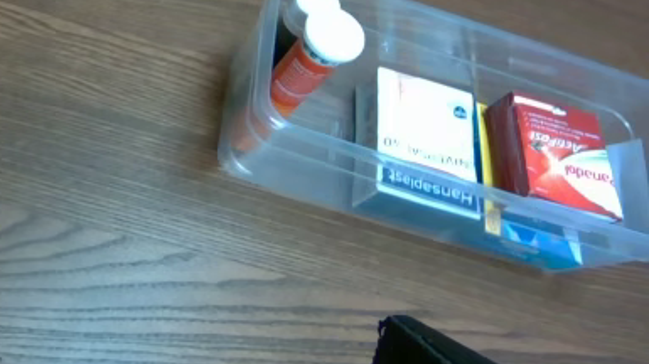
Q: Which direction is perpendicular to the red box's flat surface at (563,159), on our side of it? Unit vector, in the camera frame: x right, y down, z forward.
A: x=0.48, y=-0.36, z=-0.80
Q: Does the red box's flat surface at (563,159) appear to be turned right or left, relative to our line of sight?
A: right
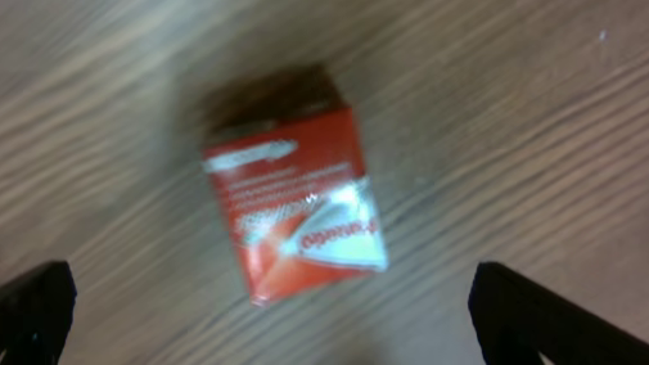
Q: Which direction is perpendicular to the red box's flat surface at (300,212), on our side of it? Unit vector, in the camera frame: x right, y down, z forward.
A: x=0.19, y=0.37, z=-0.91
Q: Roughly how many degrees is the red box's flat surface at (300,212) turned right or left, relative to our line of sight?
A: 9 deg right
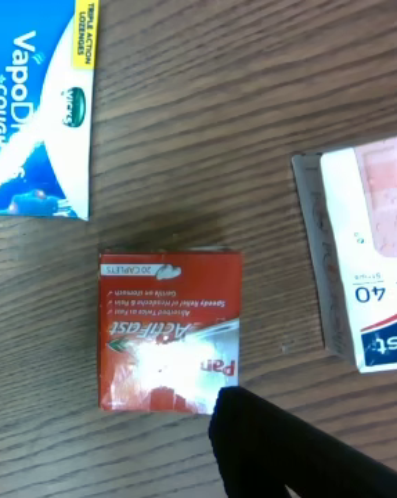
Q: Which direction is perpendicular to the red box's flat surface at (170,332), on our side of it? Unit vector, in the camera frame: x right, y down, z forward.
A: x=0.25, y=0.12, z=-0.96
